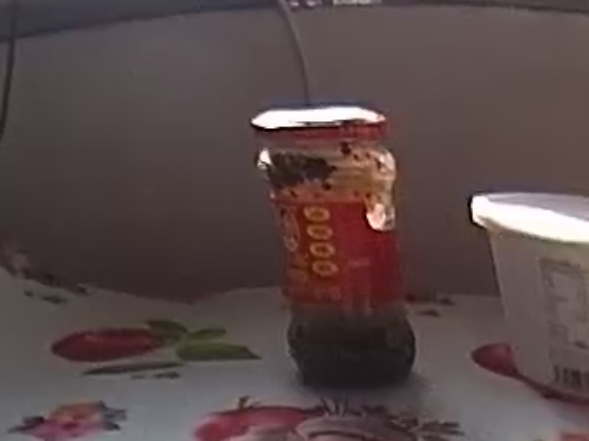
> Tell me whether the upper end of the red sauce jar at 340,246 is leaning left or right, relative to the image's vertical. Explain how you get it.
Ends: upper 313,107; lower 358,388
Result: Left
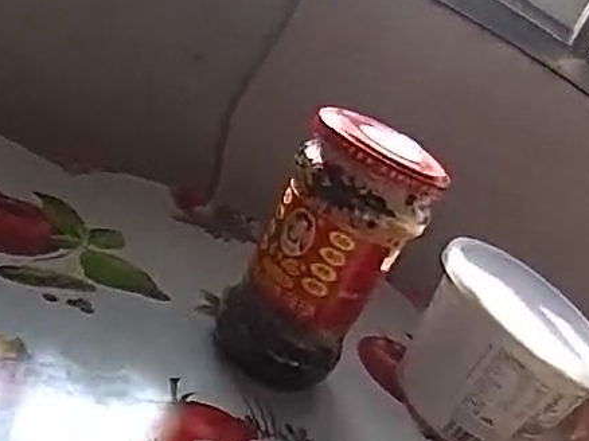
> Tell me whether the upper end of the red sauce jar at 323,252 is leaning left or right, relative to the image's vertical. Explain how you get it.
Ends: upper 394,129; lower 252,377
Result: Right
